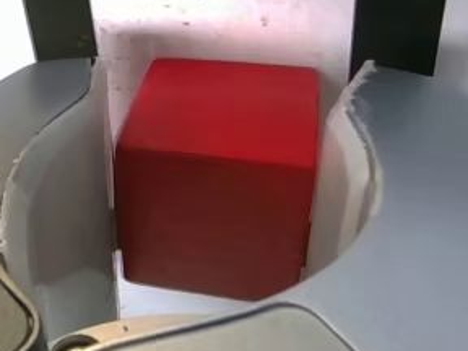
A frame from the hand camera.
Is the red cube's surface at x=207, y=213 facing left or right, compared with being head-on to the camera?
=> Left
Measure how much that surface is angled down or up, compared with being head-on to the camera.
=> Down by 35°
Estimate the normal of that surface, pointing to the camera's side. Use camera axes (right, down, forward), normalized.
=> (-0.12, 0.52, -0.85)
